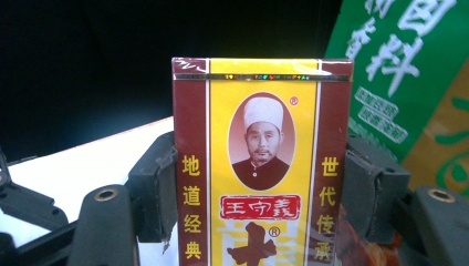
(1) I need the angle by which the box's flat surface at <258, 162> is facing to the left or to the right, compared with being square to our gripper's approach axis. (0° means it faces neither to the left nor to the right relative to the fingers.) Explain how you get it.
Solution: Normal (right, down, forward): (0.00, 0.16, -0.99)
Fingers: (-0.01, -0.31, 0.95)
Result: 0 deg.
